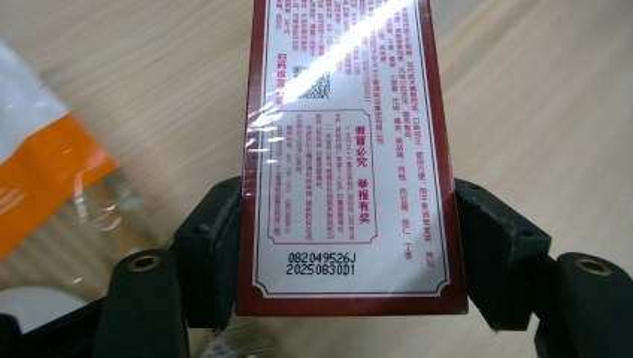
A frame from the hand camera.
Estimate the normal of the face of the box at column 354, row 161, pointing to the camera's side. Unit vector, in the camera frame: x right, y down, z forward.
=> (-0.01, -0.27, -0.96)
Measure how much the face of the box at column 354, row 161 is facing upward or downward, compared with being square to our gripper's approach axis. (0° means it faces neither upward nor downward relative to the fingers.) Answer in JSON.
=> {"direction": "up", "degrees": 33}
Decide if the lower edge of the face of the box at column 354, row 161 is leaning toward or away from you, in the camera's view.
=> Toward.
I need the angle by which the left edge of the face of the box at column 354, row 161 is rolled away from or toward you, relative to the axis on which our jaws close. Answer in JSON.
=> {"direction": "away", "degrees": 1}
